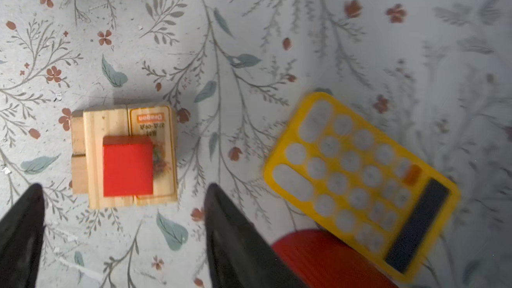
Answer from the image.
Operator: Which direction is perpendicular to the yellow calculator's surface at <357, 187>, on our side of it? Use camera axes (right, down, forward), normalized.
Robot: x=0.43, y=0.25, z=-0.87
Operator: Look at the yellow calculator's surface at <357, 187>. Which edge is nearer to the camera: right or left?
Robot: the left edge
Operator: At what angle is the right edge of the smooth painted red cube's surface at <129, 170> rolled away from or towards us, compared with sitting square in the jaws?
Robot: 3 degrees away from us
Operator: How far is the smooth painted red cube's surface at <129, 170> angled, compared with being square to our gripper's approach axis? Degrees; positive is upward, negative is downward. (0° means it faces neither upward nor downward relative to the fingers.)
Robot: 27
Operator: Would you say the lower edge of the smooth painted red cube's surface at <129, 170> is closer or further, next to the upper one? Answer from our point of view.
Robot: further
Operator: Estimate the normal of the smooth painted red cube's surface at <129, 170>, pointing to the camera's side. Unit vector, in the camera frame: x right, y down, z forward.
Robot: x=0.49, y=0.28, z=-0.83
